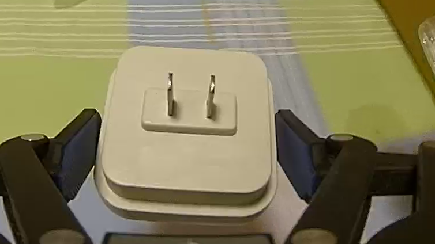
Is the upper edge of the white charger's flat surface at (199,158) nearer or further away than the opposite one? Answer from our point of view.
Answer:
Further away
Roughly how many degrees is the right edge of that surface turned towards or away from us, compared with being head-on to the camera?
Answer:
Away by 4°
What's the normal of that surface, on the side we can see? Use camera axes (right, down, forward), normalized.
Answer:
[0.09, -0.54, -0.84]
